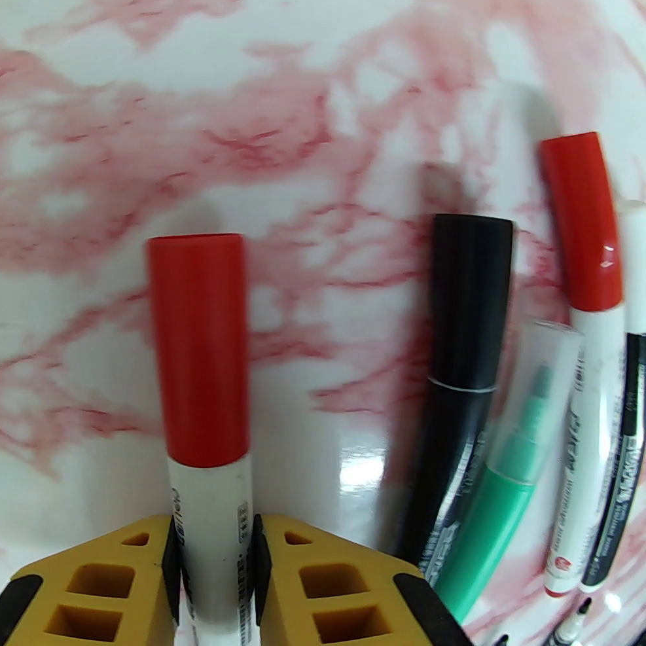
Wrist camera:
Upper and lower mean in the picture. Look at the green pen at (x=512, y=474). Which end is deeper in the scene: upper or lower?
the lower end
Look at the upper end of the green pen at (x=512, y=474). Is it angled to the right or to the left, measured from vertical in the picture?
to the right
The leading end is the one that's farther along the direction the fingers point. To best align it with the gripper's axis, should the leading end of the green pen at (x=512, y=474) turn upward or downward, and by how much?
turn it 71 degrees downward
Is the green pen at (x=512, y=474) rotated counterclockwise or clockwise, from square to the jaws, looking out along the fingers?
clockwise
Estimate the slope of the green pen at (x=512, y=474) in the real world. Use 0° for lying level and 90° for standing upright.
4 degrees
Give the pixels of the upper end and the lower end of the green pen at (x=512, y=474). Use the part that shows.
(x=556, y=323) and (x=440, y=614)
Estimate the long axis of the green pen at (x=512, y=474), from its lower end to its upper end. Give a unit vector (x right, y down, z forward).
[0.20, -0.97, -0.11]
